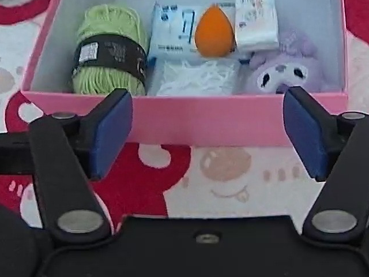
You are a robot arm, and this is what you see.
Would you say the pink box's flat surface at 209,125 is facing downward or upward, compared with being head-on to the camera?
down
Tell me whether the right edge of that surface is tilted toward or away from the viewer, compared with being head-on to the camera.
toward
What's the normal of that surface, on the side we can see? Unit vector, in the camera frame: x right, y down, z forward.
[-0.13, 0.94, -0.32]
